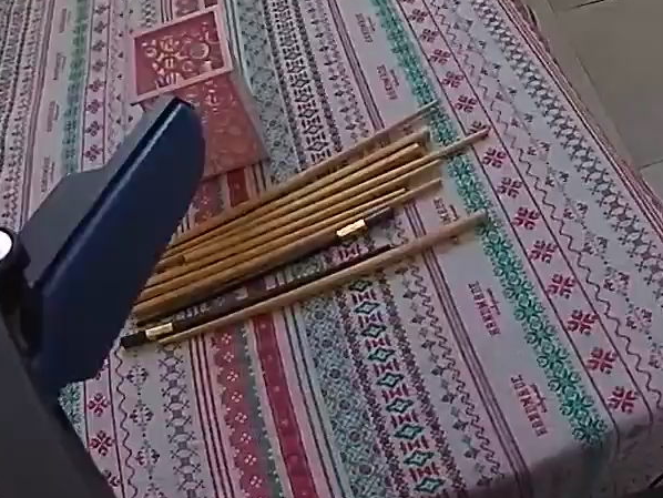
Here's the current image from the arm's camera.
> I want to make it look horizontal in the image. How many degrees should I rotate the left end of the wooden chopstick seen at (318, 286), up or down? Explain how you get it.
Ends: left (148, 343); right (484, 214)
Result: Turn it up by 21°.
